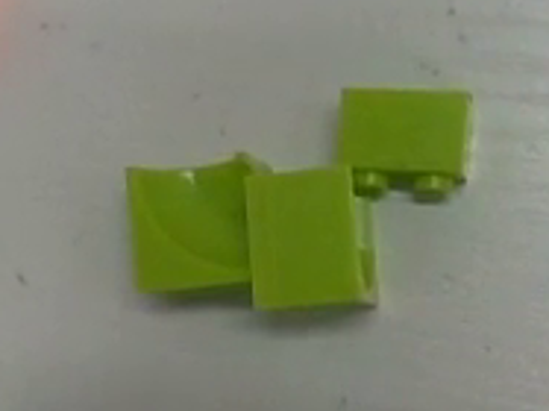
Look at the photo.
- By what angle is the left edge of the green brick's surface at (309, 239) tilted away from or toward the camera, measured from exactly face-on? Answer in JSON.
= {"direction": "away", "degrees": 7}
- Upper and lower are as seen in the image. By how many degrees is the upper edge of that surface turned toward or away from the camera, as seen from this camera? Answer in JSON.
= {"direction": "away", "degrees": 1}
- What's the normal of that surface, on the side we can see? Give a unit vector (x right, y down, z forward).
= x=-0.14, y=-0.05, z=-0.99
